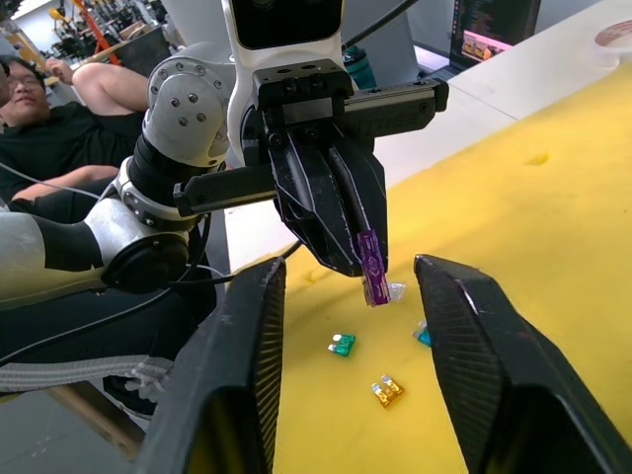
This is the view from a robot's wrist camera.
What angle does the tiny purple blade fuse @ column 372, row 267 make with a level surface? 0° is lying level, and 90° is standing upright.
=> 28 degrees
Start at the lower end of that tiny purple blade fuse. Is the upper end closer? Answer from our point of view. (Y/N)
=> N
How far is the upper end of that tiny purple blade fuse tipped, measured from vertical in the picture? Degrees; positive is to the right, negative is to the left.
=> -10
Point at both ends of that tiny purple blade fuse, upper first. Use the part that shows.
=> column 366, row 230 and column 379, row 305
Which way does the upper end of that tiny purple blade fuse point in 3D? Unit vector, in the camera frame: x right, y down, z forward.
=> x=-0.10, y=-0.90, z=0.41
